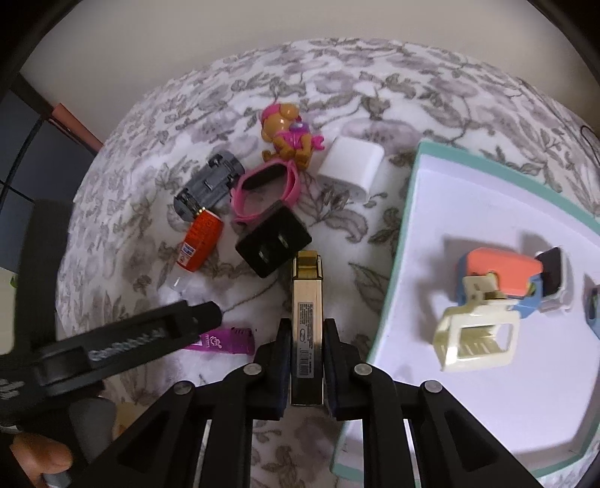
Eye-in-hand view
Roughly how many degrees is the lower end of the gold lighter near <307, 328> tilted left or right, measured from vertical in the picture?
right by 1 deg
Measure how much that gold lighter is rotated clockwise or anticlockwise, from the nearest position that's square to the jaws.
anticlockwise by 1 deg
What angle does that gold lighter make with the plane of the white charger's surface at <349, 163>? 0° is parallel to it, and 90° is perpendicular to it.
8 deg
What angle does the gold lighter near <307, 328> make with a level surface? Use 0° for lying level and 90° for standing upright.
5 deg
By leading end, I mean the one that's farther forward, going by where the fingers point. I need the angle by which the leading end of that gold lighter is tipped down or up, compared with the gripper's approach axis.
up by 53 deg
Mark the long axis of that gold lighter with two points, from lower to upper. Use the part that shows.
<309, 405> and <306, 250>
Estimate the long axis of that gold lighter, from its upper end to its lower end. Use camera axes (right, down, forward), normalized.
[0.01, 0.89, -0.45]
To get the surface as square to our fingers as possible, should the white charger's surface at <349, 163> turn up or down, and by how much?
turn it down by 29 deg
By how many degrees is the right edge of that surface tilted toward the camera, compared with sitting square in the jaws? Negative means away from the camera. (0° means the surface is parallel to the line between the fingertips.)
14
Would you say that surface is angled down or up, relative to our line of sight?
up
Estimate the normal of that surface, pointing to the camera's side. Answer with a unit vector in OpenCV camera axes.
[-0.25, -0.31, -0.92]
